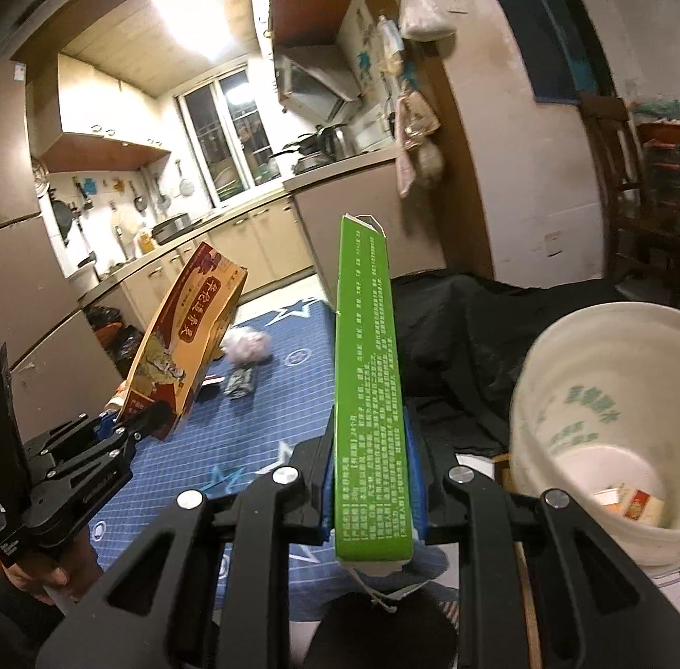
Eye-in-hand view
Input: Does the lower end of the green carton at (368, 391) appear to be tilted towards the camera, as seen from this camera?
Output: Yes.
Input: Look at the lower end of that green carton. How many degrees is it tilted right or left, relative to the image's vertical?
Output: Right by 3 degrees.
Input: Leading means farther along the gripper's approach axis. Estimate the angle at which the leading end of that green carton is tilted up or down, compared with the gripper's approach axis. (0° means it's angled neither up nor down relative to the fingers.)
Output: Up by 41 degrees.
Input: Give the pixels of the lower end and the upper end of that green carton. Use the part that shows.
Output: (377, 565) and (361, 214)
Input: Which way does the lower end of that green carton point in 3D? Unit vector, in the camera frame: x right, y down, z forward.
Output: x=-0.01, y=0.82, z=-0.57
